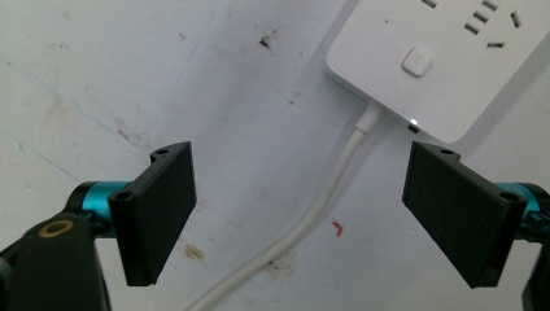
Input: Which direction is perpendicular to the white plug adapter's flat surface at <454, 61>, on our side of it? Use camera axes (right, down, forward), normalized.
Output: x=-0.16, y=0.16, z=-0.98
